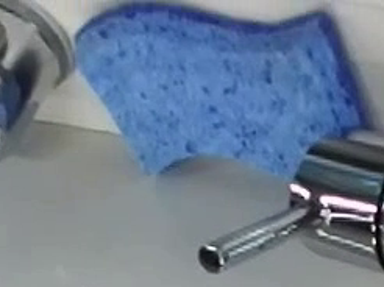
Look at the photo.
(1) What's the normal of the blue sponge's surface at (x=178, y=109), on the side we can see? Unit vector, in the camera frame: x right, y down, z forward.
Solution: [-0.32, 0.68, -0.66]
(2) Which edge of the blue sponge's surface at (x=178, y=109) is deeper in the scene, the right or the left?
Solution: The left edge
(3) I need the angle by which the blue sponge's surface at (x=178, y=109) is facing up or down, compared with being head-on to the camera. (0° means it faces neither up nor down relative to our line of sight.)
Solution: Down by 44 degrees
